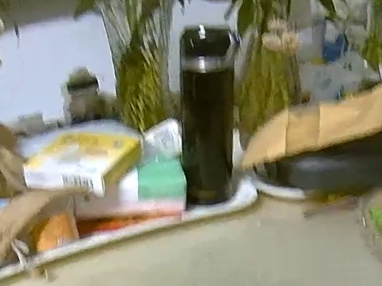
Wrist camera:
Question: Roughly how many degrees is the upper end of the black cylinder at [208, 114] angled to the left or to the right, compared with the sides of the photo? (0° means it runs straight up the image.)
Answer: To the left by 1 degree.

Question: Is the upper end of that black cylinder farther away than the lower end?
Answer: Nope.

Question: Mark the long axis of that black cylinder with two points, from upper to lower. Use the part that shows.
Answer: [207, 25] and [209, 204]

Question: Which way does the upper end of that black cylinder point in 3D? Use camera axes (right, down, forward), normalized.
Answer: x=-0.04, y=-0.96, z=-0.28

